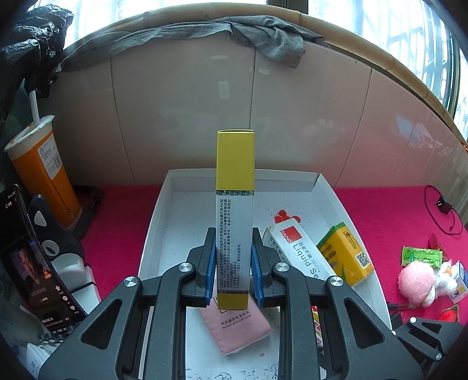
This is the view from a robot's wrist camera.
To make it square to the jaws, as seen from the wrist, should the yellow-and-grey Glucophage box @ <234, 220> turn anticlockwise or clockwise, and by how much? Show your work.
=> Ends: upper <233, 129>; lower <235, 309>
Axis, lower to upper (right, down, forward): x=-0.01, y=-1.00, z=-0.04
Fingers: x=-0.02, y=-0.26, z=0.97
Result: Turn it clockwise by 1 deg.
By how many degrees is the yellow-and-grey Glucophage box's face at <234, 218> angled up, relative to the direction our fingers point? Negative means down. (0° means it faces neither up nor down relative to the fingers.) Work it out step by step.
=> Normal (right, down, forward): x=-0.03, y=0.05, z=-1.00
Fingers: x=-0.02, y=-0.26, z=0.97
Result: 12
